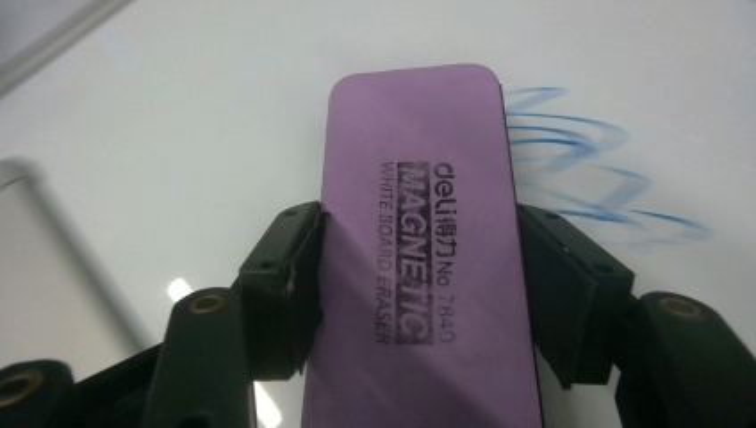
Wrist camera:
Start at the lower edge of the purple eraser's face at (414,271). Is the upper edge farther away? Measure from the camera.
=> yes
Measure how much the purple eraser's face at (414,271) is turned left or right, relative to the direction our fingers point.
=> 11 degrees left
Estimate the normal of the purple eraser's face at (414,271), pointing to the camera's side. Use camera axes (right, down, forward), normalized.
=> (-0.14, -0.32, -0.94)
